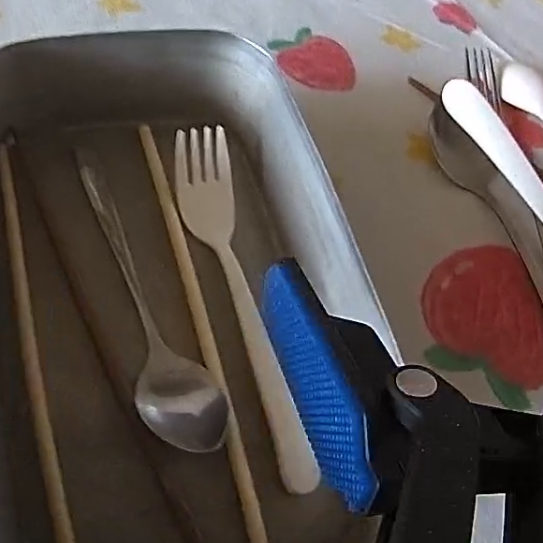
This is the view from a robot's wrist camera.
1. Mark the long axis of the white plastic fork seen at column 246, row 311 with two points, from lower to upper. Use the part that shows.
column 307, row 493 and column 180, row 130
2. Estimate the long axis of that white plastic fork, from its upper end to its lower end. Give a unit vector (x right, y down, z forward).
x=0.35, y=0.88, z=-0.33
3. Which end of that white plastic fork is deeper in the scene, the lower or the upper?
the upper end
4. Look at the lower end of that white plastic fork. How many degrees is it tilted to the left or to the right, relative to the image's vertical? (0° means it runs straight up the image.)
to the right by 19°
